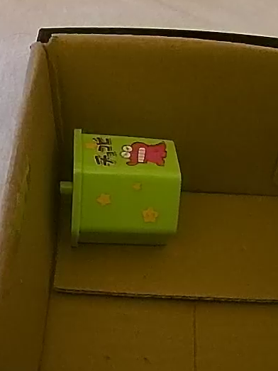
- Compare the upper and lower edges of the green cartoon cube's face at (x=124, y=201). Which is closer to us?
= upper
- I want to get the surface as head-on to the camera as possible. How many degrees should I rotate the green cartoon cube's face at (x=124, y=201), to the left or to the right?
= turn it left by 8°
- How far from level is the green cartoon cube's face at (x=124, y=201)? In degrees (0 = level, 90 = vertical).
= 57°
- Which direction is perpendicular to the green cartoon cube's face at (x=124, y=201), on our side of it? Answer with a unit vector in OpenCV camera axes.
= x=0.16, y=0.29, z=-0.95
